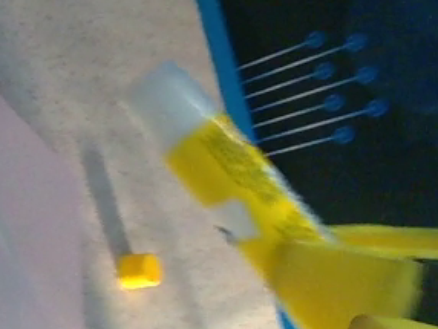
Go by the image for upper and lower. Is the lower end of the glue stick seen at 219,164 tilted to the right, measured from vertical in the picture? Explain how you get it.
Ends: lower 296,261; upper 147,75
Result: Yes
